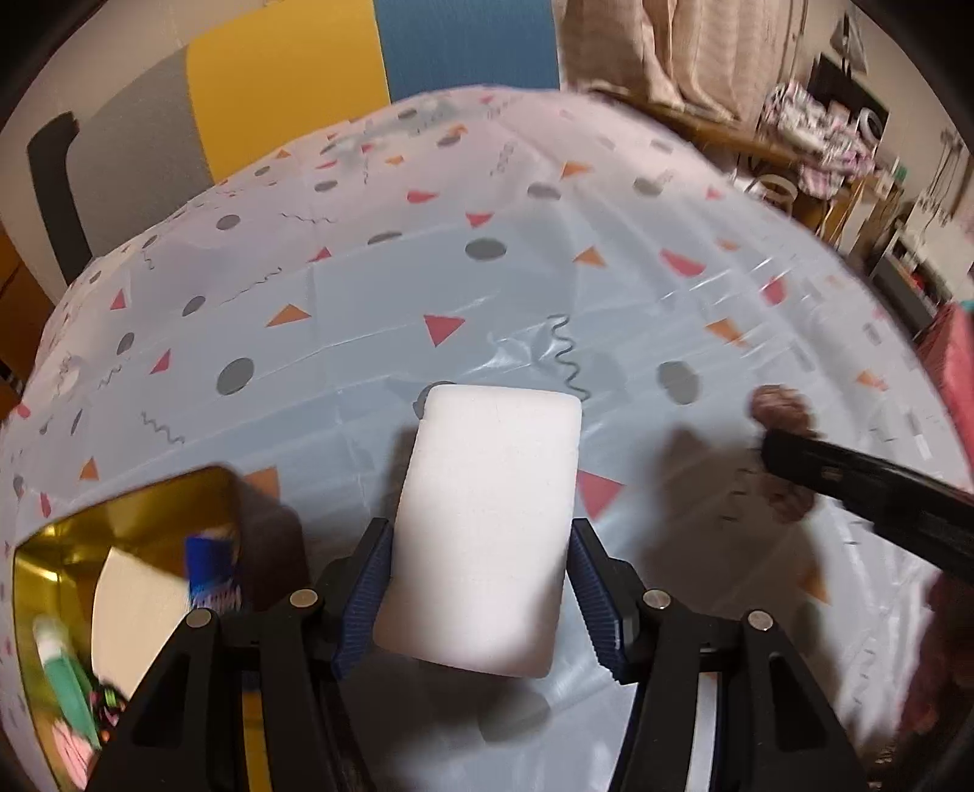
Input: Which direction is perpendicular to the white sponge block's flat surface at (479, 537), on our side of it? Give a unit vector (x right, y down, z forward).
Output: x=-0.04, y=-0.51, z=-0.86
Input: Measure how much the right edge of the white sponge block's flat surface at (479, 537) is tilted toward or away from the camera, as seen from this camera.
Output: 3 deg toward
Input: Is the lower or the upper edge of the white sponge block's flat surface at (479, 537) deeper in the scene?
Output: Upper
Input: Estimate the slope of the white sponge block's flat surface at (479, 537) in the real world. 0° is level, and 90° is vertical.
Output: 4 deg
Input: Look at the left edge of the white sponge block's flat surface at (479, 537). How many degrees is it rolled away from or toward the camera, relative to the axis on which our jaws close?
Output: 4 deg away
